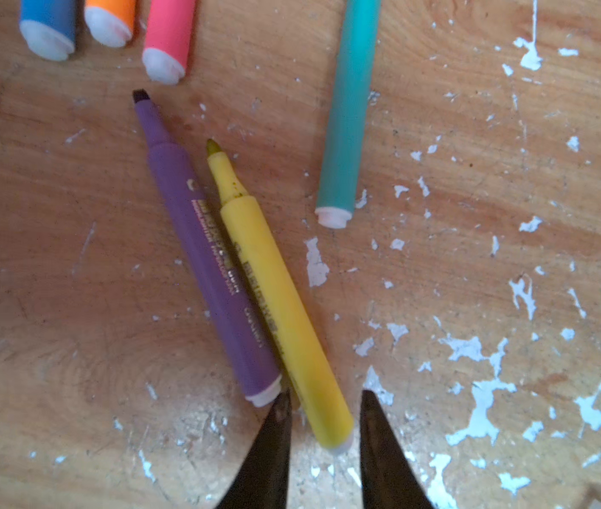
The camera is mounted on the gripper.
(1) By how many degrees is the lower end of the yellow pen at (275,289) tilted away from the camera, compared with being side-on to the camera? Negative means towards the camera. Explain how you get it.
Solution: Ends: lower (346,450); upper (209,139)
Axis, upper to lower (right, down, forward): [0.43, 0.90, -0.06]
Result: 0
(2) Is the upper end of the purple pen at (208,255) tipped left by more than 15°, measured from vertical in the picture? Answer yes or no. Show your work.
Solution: Ends: upper (137,90); lower (271,401)
Result: Yes
